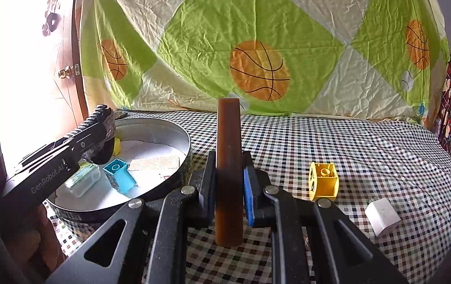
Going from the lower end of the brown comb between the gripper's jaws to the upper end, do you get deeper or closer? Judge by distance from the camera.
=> Deeper
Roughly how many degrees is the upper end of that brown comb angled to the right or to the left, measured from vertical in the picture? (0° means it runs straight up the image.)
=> 2° to the left
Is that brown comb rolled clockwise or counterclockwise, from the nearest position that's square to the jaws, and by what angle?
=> 2° counterclockwise
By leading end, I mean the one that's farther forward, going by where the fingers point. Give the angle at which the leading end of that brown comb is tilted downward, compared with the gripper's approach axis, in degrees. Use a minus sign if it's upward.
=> -46
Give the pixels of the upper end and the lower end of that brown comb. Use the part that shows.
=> (227,98) and (231,247)
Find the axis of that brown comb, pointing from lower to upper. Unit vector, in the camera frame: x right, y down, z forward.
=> x=-0.02, y=-0.95, z=0.32
